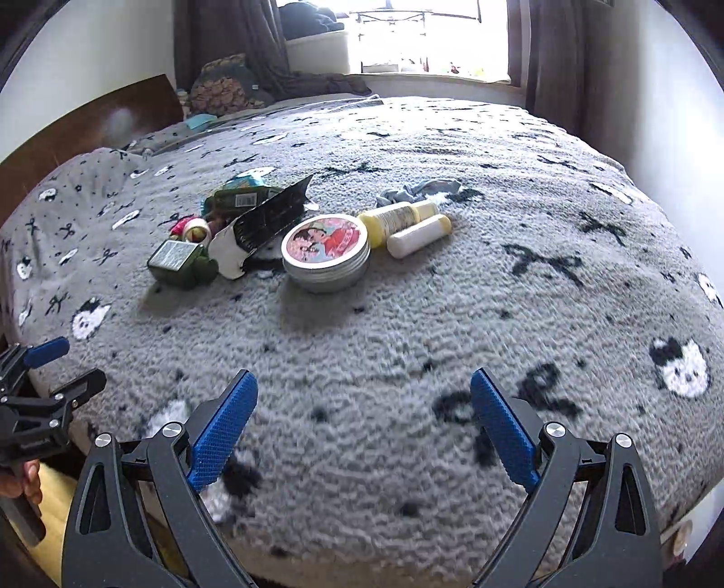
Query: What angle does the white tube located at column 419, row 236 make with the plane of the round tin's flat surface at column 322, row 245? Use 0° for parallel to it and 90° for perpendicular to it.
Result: 4°
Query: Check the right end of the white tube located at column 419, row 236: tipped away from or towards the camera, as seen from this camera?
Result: Away
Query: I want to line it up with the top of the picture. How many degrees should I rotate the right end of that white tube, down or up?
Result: Turn it down by 27°
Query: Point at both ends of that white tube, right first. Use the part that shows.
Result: column 450, row 220 and column 388, row 251
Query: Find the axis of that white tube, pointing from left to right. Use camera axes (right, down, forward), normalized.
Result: x=0.81, y=-0.46, z=0.36
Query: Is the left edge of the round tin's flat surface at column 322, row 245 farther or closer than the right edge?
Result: Farther
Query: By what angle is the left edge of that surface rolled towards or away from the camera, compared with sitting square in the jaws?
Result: Away by 7°
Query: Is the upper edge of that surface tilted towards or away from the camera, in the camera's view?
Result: Away
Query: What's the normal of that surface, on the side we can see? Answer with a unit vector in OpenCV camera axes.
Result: x=-0.11, y=-0.64, z=-0.76
